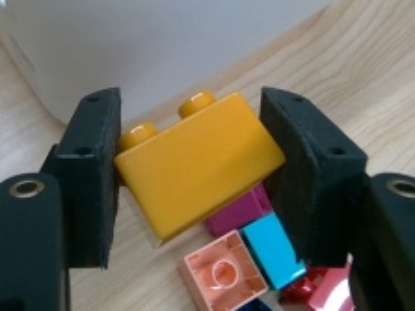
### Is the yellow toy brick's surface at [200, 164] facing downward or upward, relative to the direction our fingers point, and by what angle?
Up by 41 deg

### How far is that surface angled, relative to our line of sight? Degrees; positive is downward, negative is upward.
-14

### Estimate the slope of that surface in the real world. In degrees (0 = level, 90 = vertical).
6 deg

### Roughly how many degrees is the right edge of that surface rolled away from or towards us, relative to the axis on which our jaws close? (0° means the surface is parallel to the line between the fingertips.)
Away by 3 deg

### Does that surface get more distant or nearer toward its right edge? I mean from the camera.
More distant

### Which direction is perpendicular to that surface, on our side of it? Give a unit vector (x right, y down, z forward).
x=0.18, y=-0.27, z=-0.95

